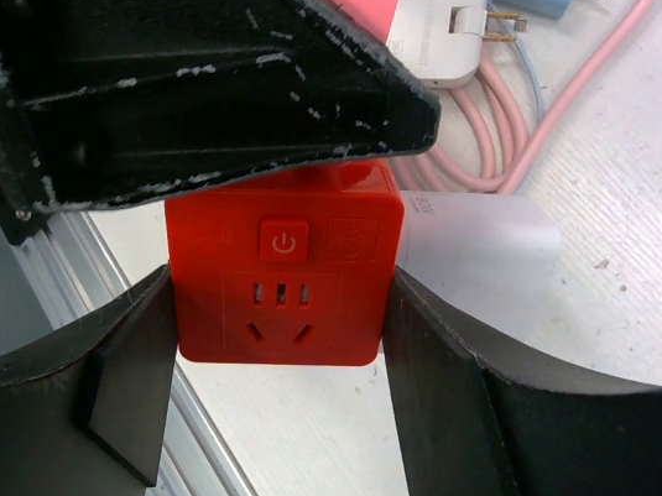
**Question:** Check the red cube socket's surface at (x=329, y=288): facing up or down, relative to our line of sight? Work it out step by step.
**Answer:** Normal (right, down, forward): x=0.09, y=0.56, z=-0.82
Result: Down.

